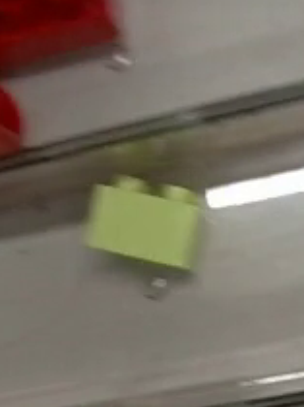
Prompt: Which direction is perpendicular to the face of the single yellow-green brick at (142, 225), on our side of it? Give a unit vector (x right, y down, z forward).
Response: x=-0.19, y=-0.16, z=-0.97

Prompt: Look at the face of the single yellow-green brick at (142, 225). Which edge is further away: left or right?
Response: left

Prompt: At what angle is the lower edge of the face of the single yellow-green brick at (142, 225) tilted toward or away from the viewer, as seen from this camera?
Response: 8 deg toward

